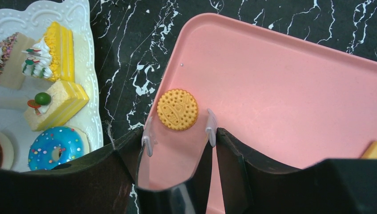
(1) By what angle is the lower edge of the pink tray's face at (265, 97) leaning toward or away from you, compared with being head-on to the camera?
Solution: Toward by 6 degrees
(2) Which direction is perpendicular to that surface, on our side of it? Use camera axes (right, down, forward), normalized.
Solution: x=-0.13, y=-0.06, z=-0.99
